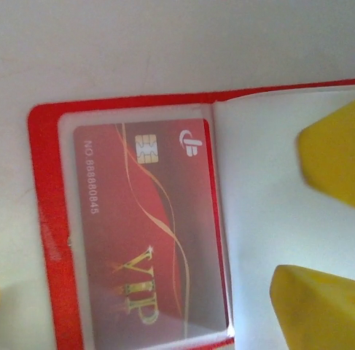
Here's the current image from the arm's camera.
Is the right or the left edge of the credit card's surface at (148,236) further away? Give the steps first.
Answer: Normal (right, down, forward): (0.28, -0.05, -0.96)
Result: right
